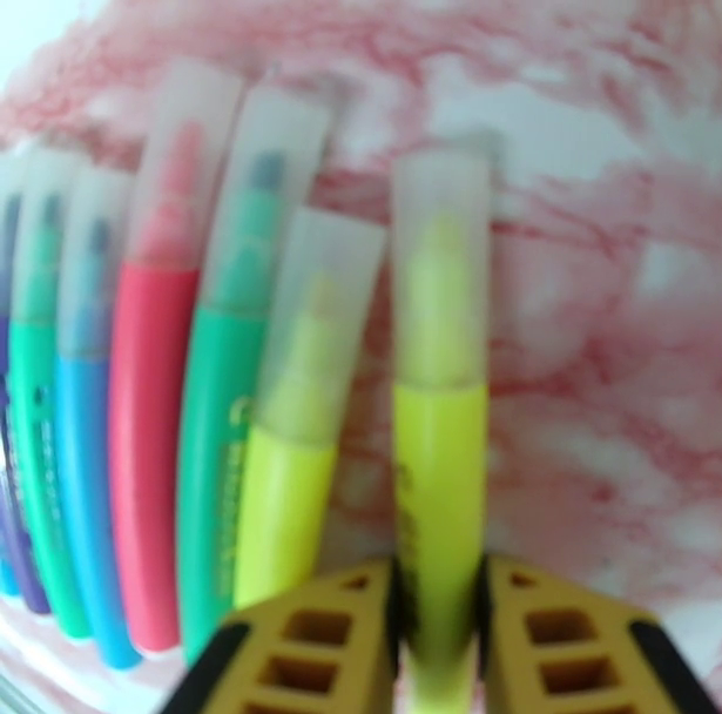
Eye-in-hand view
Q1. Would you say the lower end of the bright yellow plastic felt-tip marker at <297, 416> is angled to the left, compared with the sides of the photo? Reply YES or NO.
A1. YES

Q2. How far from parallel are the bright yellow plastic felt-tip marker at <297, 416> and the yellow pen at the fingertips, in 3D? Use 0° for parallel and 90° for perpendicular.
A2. 13°

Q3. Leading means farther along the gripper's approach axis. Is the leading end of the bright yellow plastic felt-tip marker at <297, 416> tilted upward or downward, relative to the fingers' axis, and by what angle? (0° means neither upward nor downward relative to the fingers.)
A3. upward by 65°

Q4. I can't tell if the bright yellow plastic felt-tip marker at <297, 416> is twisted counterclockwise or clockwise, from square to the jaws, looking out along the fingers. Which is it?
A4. clockwise

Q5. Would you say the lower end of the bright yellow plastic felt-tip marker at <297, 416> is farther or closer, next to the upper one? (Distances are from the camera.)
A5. farther

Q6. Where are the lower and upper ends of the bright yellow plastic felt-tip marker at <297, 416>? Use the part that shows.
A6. <270, 613> and <341, 215>

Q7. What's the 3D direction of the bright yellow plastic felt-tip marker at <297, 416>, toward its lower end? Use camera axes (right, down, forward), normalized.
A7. [-0.22, 0.97, 0.11]

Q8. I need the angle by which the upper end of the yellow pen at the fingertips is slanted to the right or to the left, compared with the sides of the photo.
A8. 0°

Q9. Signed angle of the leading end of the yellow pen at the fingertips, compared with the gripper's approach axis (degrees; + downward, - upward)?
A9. -66

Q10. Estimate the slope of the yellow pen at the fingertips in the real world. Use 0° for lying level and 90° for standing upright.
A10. 6°

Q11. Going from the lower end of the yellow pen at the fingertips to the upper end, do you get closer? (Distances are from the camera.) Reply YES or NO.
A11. YES

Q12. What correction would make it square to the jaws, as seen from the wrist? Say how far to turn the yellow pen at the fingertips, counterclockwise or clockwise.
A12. turn it counterclockwise by 1°

